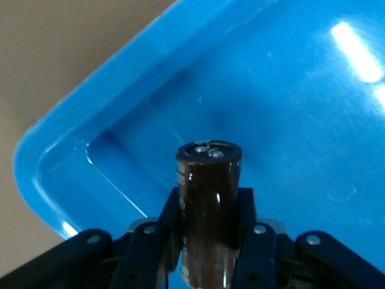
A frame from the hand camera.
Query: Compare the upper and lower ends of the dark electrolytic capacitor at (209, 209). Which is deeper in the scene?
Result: the lower end
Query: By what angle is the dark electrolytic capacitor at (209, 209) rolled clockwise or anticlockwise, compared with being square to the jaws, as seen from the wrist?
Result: 4 degrees clockwise
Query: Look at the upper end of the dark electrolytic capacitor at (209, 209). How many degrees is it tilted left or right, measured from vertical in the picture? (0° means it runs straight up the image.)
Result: 2 degrees right
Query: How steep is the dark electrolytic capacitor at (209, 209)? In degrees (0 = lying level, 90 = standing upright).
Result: 13 degrees
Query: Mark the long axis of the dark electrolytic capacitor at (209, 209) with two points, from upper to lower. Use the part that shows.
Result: (211, 140) and (206, 288)
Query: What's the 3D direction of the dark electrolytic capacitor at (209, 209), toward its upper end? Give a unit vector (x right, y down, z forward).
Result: (0.02, -0.96, -0.27)
